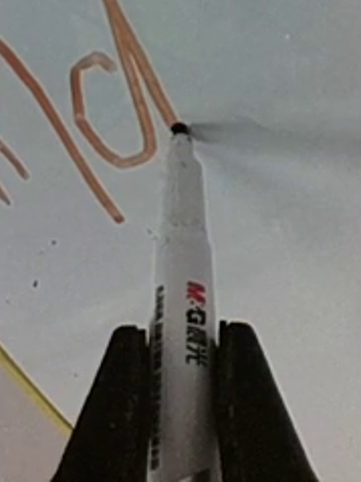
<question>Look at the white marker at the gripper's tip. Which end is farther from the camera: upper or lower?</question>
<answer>The upper end.</answer>
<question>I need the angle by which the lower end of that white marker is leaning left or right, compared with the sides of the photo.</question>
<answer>0°.</answer>
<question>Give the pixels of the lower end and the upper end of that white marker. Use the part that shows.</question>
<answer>(181, 481) and (183, 124)</answer>
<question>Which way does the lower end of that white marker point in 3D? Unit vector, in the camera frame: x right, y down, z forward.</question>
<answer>(-0.01, 0.63, -0.77)</answer>
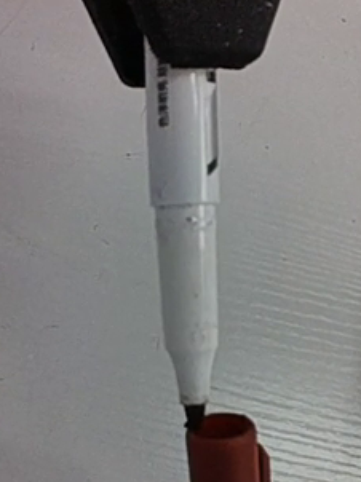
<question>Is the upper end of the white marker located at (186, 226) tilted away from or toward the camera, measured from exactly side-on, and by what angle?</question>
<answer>Toward the camera by 5°.</answer>
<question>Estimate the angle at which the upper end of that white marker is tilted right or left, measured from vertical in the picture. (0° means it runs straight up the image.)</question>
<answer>Left by 2°.</answer>
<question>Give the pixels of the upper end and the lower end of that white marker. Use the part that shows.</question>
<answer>(182, 47) and (194, 406)</answer>
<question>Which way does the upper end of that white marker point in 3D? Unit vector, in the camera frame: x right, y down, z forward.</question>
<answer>(-0.04, -0.99, -0.10)</answer>
